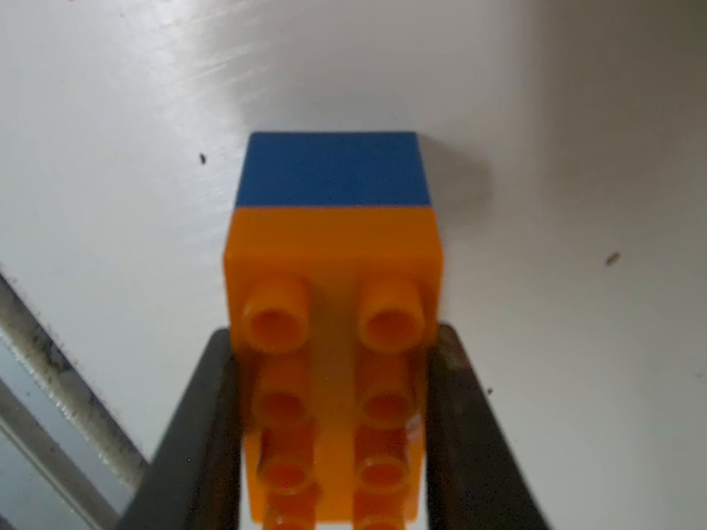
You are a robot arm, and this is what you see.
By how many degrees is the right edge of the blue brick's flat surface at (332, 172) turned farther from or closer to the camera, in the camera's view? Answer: 2 deg farther from the camera
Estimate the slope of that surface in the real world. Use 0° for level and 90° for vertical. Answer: 89 deg
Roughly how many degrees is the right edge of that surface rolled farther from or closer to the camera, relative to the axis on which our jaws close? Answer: 1 deg farther from the camera
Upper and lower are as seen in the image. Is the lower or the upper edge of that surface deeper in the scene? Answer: the upper edge
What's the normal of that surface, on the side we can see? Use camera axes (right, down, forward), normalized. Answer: [0.05, -0.69, -0.72]
